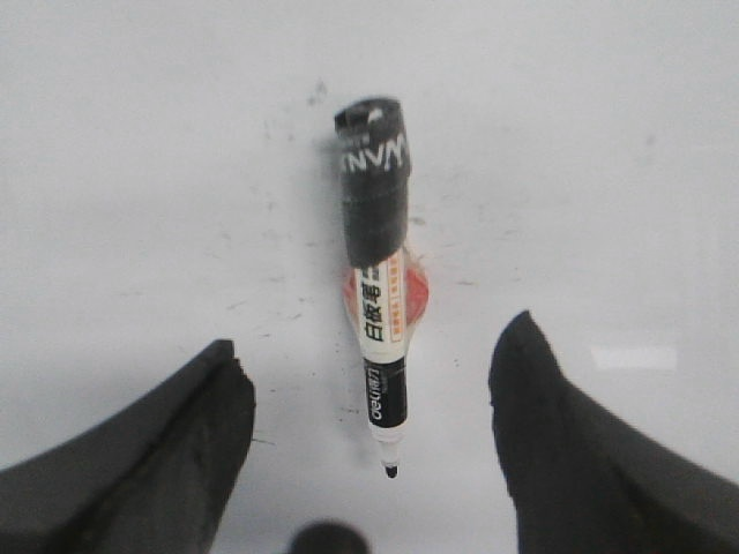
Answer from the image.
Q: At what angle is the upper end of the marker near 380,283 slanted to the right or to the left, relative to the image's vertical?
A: 3 degrees left.
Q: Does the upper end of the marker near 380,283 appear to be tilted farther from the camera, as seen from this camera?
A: No.
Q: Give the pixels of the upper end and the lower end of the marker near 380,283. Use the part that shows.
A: 370,98 and 392,477
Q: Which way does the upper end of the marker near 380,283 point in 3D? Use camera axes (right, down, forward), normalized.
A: [-0.06, -0.84, -0.54]
